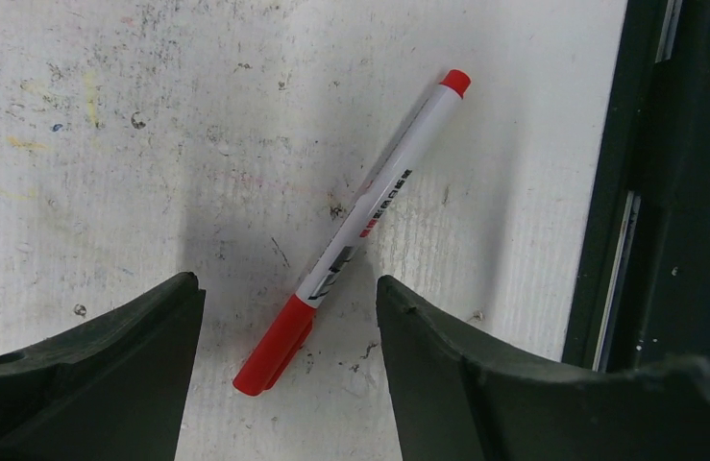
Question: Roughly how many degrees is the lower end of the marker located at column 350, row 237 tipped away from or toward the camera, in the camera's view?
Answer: Away by 3°.

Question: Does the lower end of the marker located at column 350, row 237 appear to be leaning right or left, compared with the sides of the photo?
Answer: Left.

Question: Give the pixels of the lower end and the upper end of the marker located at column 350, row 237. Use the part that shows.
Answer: column 244, row 394 and column 461, row 72

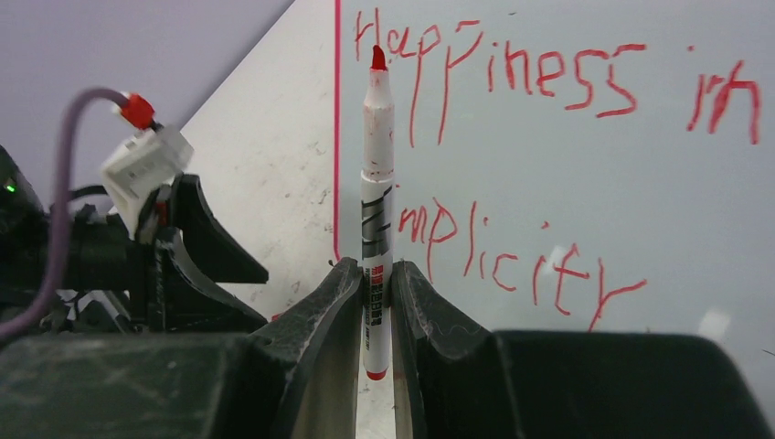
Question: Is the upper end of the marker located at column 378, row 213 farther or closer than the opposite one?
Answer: Closer.

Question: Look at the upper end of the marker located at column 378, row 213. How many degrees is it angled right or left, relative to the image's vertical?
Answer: Right by 1°.

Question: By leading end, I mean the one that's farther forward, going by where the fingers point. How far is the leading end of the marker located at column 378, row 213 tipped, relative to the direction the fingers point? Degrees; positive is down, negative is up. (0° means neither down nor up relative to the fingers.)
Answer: -66

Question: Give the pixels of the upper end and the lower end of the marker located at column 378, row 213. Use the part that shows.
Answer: column 381, row 46 and column 375, row 380

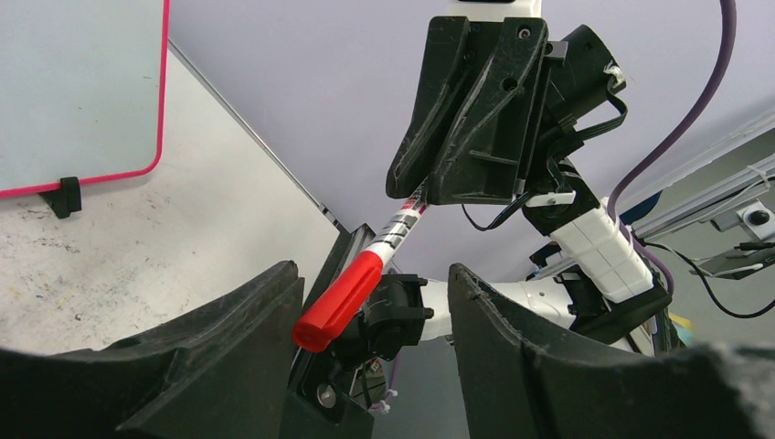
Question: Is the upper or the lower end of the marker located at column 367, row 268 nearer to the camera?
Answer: Lower.

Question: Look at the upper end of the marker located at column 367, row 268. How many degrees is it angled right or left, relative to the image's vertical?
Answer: Right by 37°.

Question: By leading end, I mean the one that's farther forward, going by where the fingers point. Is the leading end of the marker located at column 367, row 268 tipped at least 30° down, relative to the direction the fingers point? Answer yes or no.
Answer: No.

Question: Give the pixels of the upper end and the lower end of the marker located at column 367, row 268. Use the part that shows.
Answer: column 427, row 189 and column 304, row 351

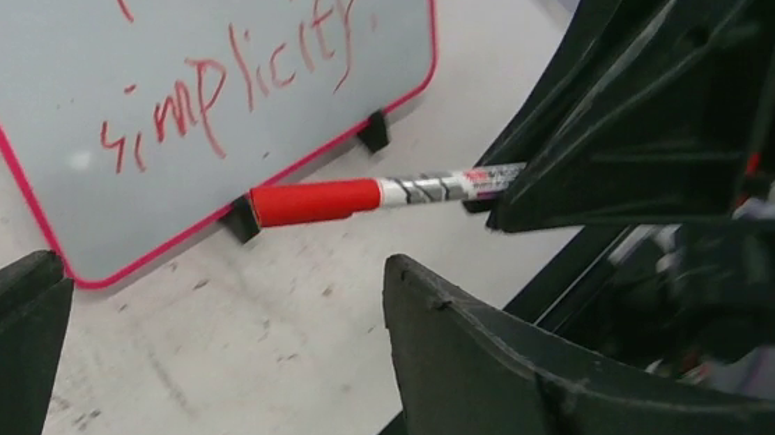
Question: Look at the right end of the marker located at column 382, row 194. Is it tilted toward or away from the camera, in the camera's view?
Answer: Away.

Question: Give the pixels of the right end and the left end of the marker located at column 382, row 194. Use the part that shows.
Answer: column 526, row 177 and column 251, row 209

